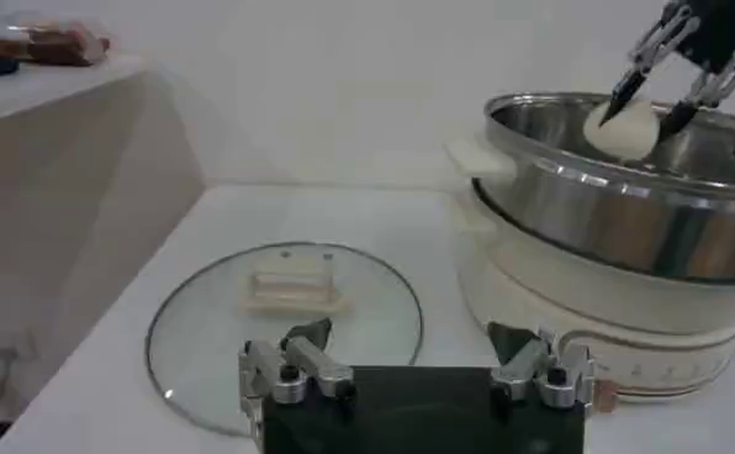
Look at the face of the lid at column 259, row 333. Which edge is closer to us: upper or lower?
lower
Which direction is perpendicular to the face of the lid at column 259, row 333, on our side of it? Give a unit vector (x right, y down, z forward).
[0.04, -0.85, -0.53]
